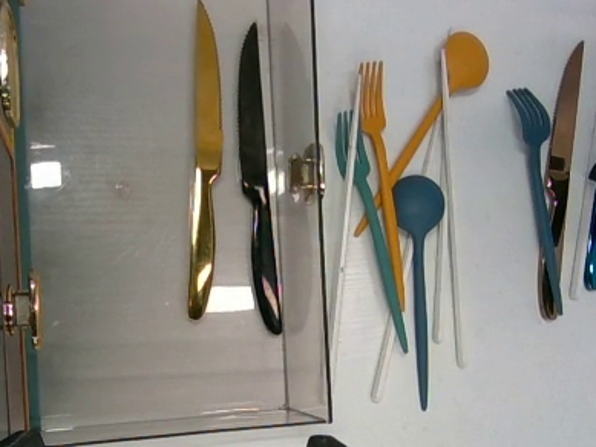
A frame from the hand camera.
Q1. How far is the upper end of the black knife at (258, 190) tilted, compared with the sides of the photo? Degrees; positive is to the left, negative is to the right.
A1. 5

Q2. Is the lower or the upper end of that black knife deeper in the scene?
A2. The upper end

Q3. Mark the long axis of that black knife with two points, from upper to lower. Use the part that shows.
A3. (242, 25) and (271, 335)

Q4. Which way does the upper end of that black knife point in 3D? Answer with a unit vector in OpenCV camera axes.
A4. (-0.11, -0.98, 0.15)

